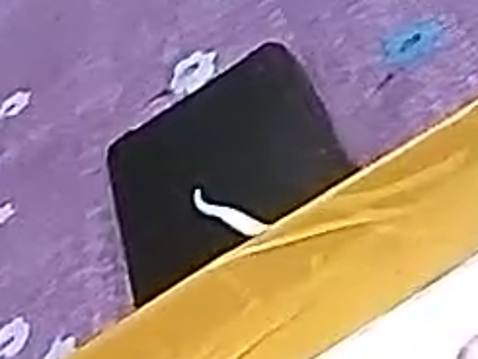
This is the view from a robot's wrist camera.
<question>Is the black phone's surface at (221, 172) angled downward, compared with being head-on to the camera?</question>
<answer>no</answer>
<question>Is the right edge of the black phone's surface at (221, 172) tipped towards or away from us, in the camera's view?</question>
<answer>towards us</answer>
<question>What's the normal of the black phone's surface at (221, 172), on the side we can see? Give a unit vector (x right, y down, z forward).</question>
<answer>x=-0.56, y=-0.66, z=-0.50</answer>
